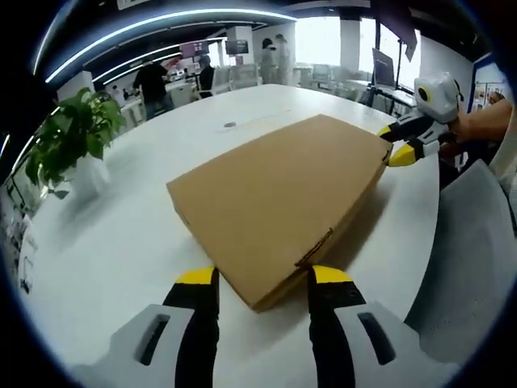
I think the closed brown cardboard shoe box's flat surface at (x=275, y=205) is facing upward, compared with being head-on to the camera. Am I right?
yep

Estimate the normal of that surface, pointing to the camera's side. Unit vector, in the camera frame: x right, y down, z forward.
x=-0.06, y=-0.69, z=-0.72

